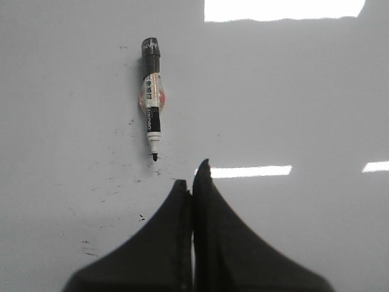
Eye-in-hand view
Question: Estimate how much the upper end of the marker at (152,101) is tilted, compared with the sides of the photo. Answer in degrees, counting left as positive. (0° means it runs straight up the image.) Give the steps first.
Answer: Ends: upper (149,37); lower (154,160)
Result: 3

